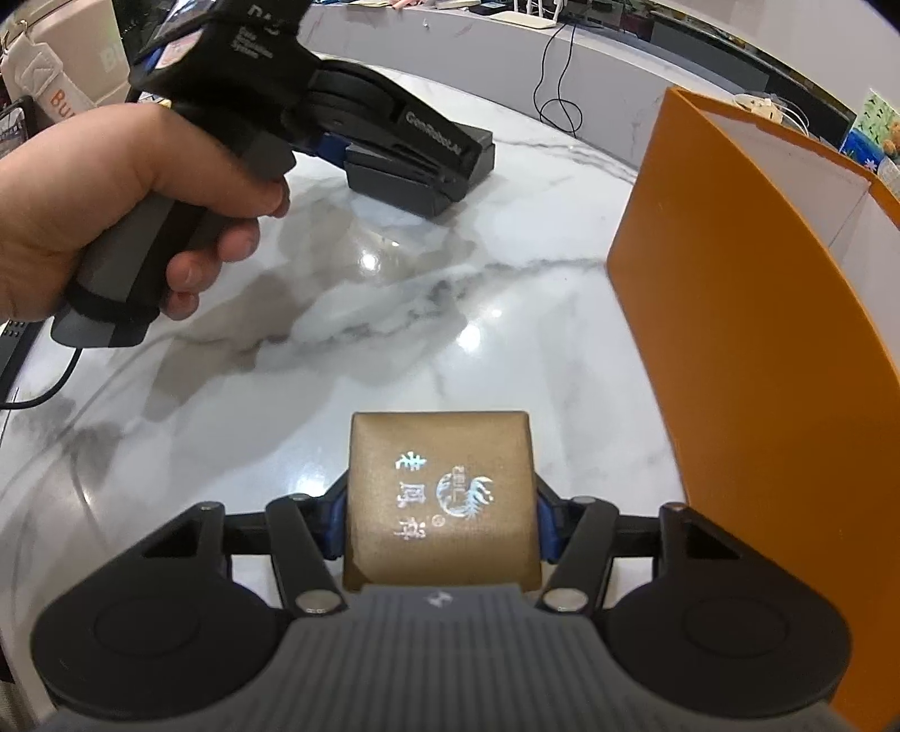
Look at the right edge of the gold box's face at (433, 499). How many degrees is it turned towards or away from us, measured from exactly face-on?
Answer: 0 degrees.
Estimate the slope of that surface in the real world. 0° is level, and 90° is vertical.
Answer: 2 degrees.
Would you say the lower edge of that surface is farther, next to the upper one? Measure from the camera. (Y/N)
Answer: N
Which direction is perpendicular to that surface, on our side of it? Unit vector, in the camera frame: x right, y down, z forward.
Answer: [0.04, -0.50, -0.87]
